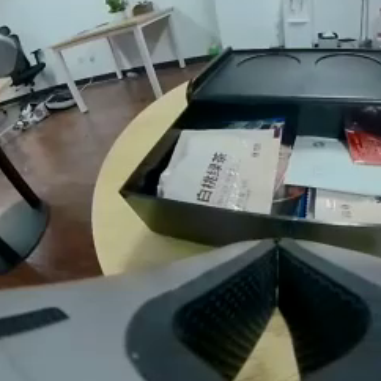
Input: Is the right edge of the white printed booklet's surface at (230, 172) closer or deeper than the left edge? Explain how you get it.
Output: Normal (right, down, forward): [-0.28, -0.51, -0.81]
Result: Closer.
